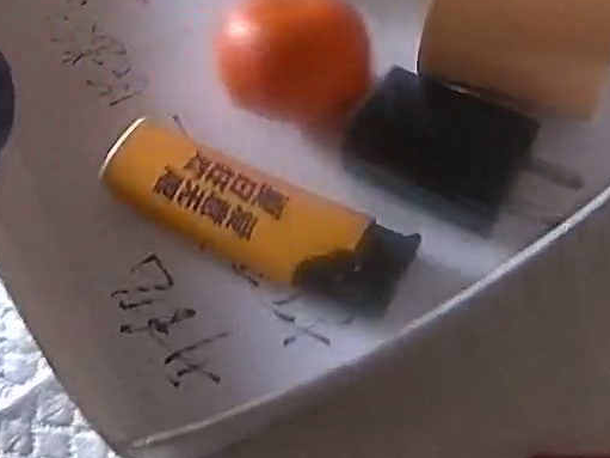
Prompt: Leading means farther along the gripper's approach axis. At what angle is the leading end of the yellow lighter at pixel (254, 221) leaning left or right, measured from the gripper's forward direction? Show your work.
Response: Ends: left (113, 146); right (401, 284)
Axis, right to left (right, down, forward): (-0.89, -0.42, 0.20)
Fingers: (0.02, -0.72, 0.69)
Result: Left by 64°.

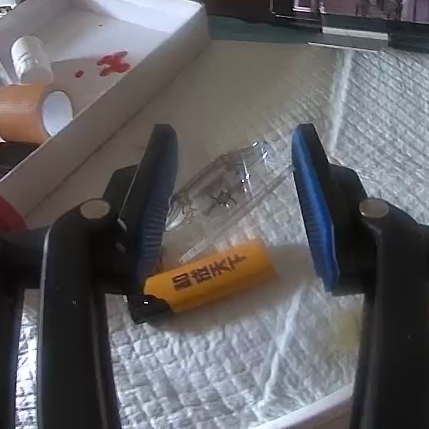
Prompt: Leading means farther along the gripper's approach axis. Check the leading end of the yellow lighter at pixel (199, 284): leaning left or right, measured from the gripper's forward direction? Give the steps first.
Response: Ends: right (270, 255); left (127, 307)
Axis, left to right (right, down, forward): (0.92, -0.39, 0.01)
Fingers: (0.04, -0.67, 0.75)
Result: Right.

